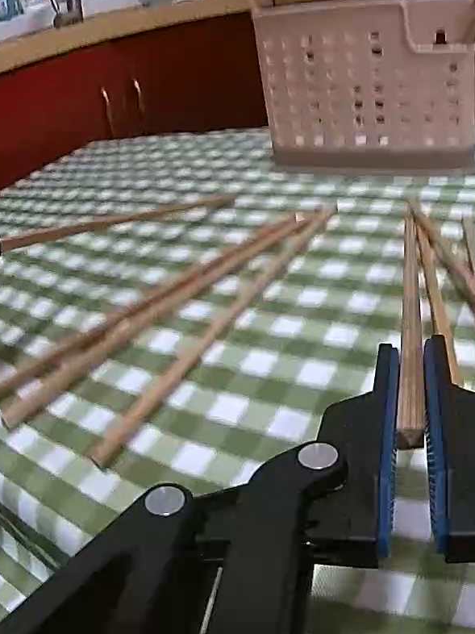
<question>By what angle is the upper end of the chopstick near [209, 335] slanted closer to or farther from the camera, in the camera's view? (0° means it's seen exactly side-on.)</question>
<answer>39° farther from the camera.</answer>
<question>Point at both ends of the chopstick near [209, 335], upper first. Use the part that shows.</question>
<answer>[331, 211] and [94, 462]</answer>
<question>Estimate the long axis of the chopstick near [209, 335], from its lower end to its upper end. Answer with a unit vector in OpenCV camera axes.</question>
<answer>[0.55, -0.57, 0.61]</answer>
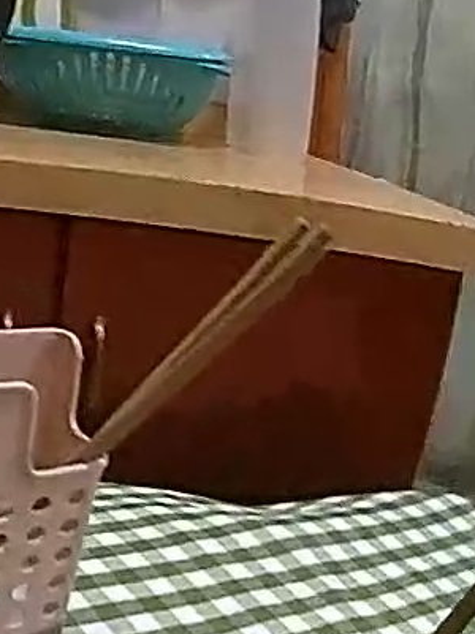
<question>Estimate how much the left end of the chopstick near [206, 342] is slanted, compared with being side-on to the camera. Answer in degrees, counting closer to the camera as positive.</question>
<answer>-14</answer>
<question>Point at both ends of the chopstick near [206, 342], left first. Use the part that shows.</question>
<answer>[86, 454] and [320, 225]</answer>
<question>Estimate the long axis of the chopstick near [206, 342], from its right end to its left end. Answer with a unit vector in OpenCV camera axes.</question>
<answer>[-0.72, 0.67, 0.20]</answer>
